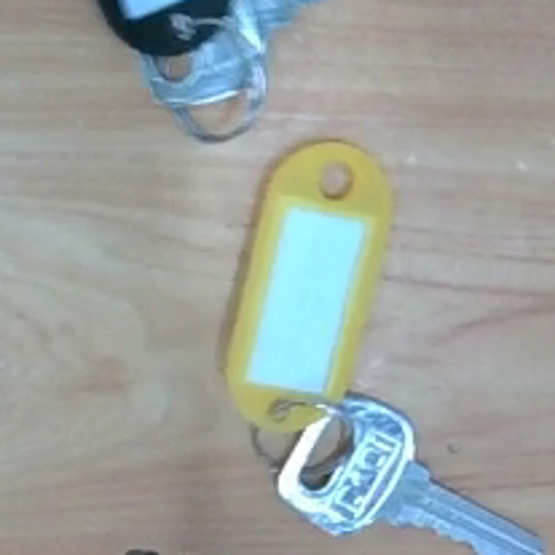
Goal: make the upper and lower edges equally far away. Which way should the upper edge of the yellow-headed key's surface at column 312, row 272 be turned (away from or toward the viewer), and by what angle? turn it away from the viewer by 5°
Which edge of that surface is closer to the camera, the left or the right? left
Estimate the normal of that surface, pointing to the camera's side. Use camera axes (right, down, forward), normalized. (0.16, 0.09, -0.98)
